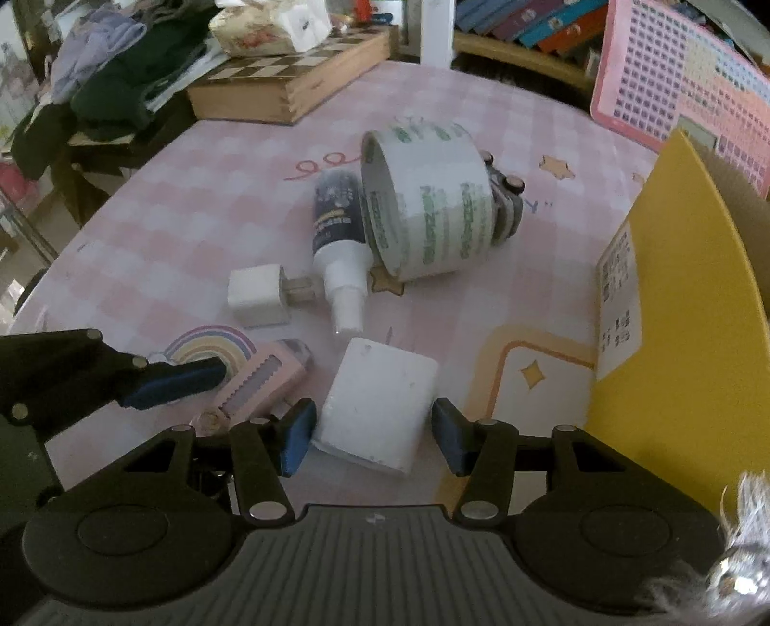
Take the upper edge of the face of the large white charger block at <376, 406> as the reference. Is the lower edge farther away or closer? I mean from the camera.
closer

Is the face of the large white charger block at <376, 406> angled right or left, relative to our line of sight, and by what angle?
left by 2°

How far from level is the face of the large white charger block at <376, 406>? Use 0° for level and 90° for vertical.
2°

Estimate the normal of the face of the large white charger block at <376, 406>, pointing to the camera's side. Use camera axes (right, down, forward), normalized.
[-0.01, -0.50, -0.86]

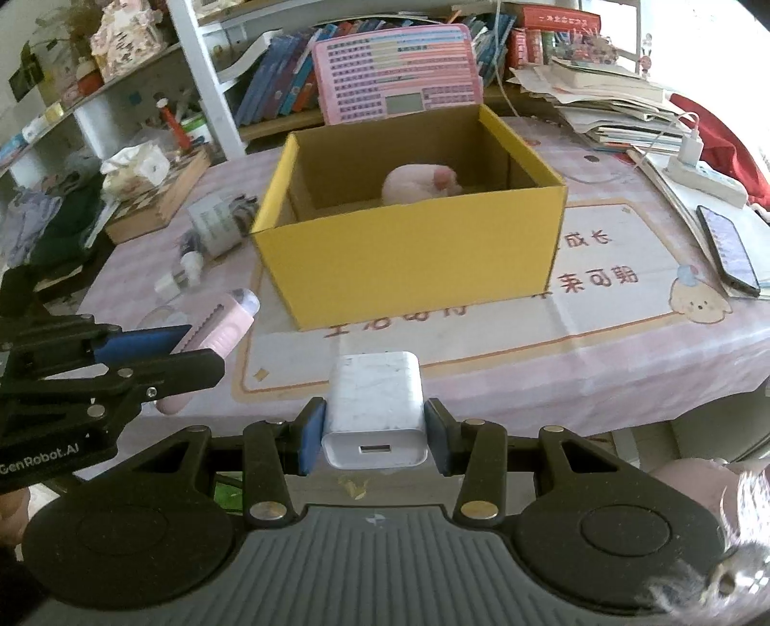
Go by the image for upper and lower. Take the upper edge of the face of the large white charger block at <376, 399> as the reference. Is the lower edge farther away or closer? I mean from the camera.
closer

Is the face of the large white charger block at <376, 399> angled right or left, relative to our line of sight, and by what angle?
left by 6°

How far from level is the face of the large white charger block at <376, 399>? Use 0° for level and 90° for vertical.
16°

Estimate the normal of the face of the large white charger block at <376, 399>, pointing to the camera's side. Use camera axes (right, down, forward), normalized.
[-0.06, -0.82, -0.57]

